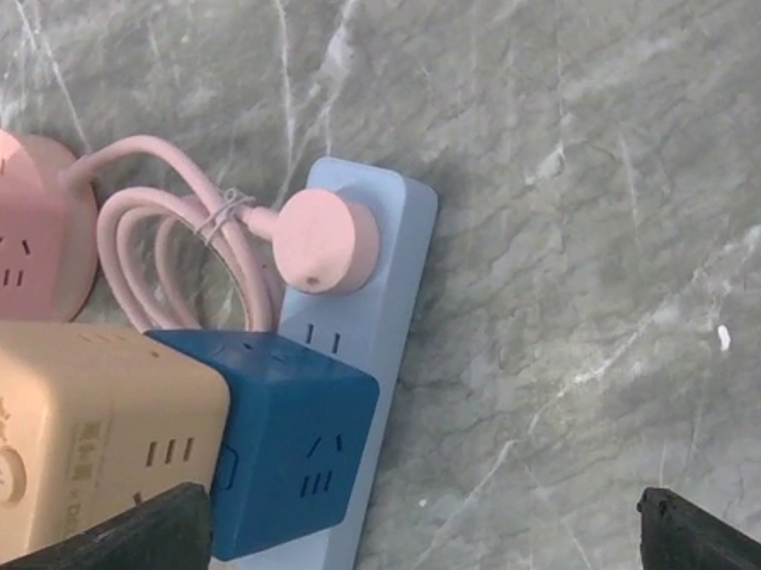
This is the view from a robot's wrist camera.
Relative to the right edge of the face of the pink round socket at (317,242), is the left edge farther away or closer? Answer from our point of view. Farther away.
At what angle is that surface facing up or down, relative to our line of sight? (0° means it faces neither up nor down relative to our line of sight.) Up by 7 deg.
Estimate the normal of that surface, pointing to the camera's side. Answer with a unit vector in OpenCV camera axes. (-0.53, -0.06, -0.84)
